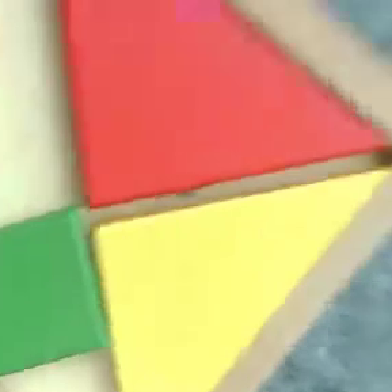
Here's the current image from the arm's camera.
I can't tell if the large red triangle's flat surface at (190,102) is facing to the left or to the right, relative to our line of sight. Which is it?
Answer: right
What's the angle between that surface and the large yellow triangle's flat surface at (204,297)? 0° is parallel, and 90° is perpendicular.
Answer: 0 degrees
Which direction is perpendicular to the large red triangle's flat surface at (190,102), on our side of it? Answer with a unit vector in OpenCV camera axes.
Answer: [0.18, 0.11, -0.98]
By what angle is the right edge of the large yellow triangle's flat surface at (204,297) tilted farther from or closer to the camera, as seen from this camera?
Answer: farther by 11 degrees
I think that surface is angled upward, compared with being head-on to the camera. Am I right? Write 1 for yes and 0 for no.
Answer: 0
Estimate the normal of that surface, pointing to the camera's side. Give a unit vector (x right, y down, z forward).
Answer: [0.18, 0.10, -0.98]
